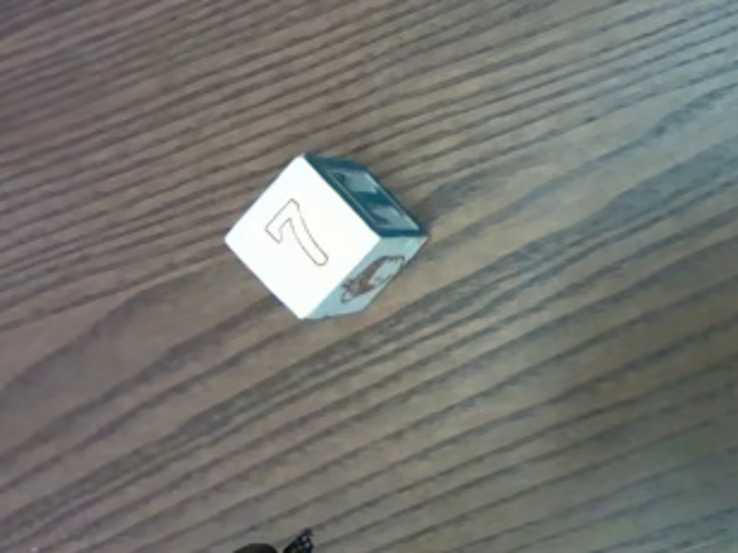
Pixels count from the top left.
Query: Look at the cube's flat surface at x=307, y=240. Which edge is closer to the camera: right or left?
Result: the right edge
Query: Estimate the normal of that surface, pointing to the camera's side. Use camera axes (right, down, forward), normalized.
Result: (-0.44, 0.08, -0.90)
